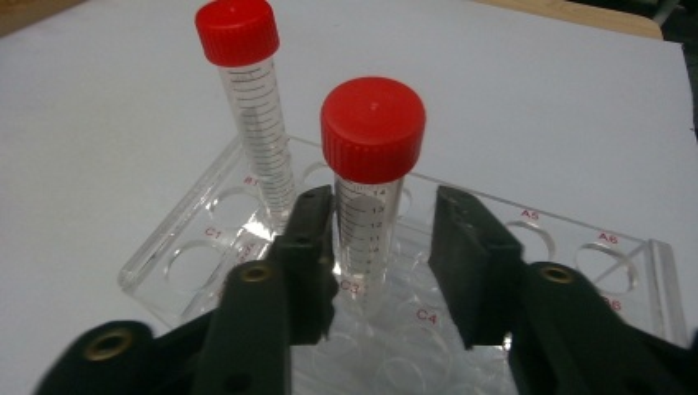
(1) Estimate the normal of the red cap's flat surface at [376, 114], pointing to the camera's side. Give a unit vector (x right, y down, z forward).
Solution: x=-0.04, y=-0.55, z=-0.84
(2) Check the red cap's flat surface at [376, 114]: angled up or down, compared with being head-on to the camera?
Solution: up
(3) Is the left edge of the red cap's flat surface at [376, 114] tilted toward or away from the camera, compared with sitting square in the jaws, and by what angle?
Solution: away by 3°
